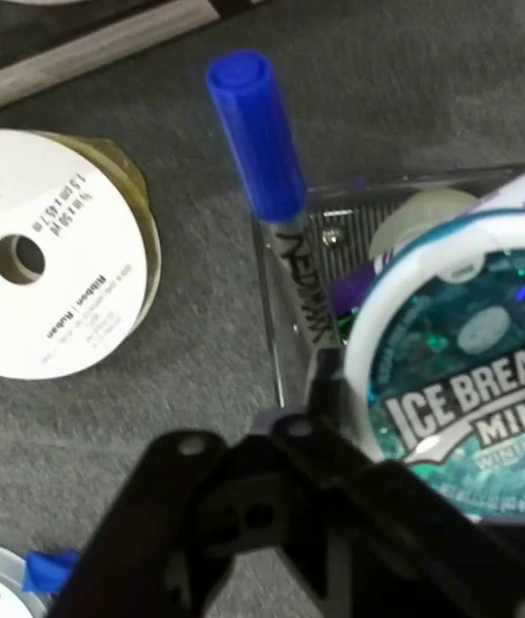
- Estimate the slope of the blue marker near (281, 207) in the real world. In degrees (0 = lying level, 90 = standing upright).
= 44°.
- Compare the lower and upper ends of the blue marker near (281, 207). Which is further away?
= Lower.
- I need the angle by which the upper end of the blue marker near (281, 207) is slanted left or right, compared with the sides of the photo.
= Left by 17°.
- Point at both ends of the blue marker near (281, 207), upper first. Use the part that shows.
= (233, 52) and (324, 348)
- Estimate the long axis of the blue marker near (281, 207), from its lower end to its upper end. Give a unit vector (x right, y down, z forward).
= [-0.22, -0.52, -0.83]
